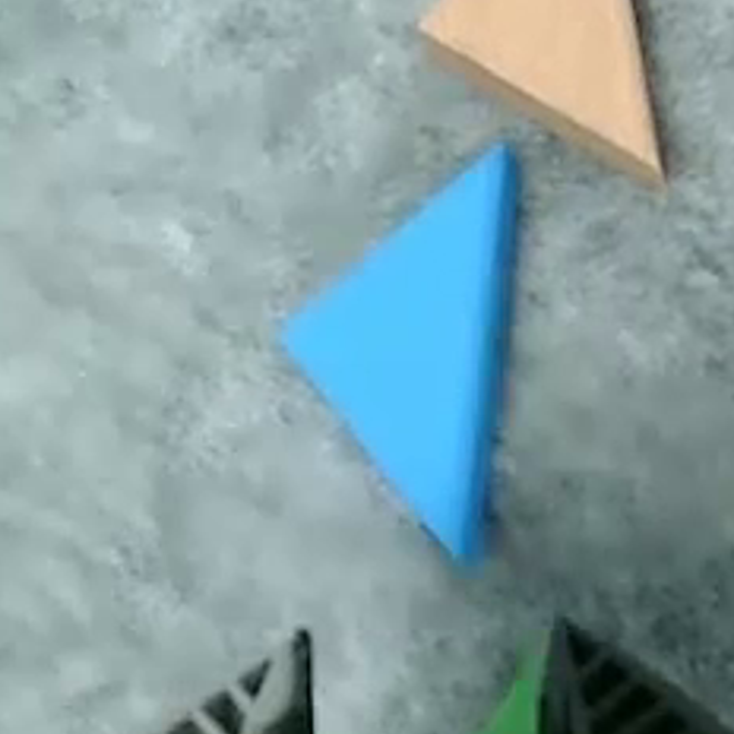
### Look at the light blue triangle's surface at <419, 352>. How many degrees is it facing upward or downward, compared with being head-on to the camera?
Up by 16 degrees.

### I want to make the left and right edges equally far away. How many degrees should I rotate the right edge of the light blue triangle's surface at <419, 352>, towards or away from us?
Turn it away from us by 23 degrees.

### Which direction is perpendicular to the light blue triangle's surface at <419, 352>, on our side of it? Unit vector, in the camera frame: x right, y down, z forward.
x=-0.40, y=-0.25, z=-0.88

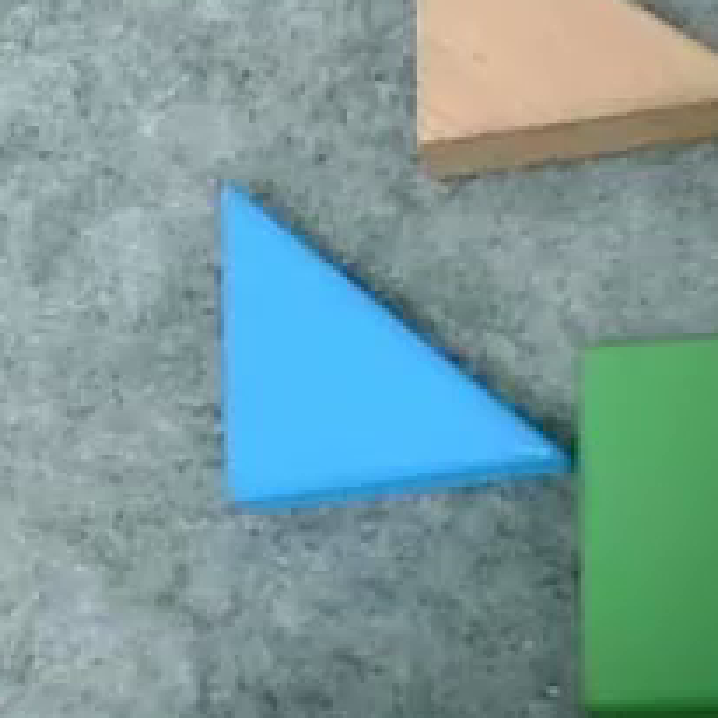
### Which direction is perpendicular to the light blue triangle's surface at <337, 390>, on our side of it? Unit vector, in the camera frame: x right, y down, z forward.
x=-0.16, y=-0.37, z=-0.92

